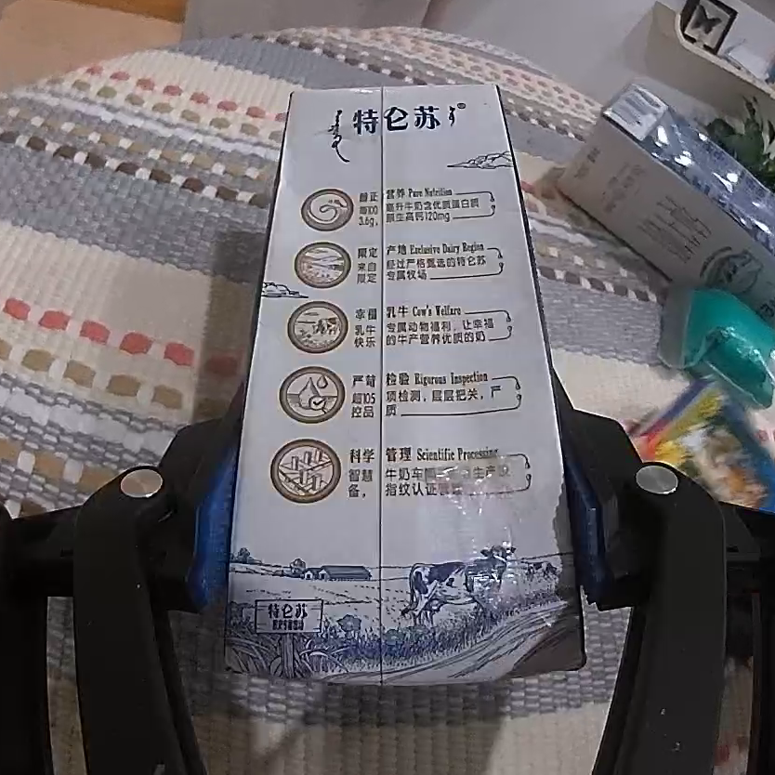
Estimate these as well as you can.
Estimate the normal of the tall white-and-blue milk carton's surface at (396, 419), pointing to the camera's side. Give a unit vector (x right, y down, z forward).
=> (-0.05, -0.36, -0.93)
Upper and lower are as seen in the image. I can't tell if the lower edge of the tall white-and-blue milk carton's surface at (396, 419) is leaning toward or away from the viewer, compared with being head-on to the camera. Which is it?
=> toward
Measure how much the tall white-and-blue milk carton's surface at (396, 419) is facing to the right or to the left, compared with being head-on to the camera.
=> left by 2 degrees
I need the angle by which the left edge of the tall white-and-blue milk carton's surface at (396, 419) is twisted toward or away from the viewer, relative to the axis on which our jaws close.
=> away by 2 degrees
